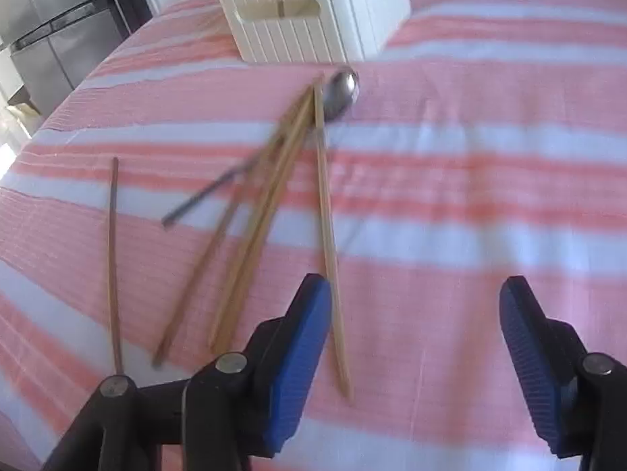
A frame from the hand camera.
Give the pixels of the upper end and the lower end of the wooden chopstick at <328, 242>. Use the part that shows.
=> <317, 82> and <348, 400>
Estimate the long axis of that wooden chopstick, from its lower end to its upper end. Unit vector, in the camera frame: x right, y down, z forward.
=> (-0.05, -0.79, 0.61)
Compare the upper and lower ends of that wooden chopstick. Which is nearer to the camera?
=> The lower end
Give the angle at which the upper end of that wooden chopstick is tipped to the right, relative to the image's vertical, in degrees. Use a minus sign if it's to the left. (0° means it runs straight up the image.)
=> -6
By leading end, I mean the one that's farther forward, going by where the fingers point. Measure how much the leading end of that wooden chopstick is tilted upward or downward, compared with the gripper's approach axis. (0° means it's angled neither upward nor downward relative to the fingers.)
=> Upward by 30 degrees
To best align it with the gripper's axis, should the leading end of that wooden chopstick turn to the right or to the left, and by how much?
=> Turn it to the right by 14 degrees
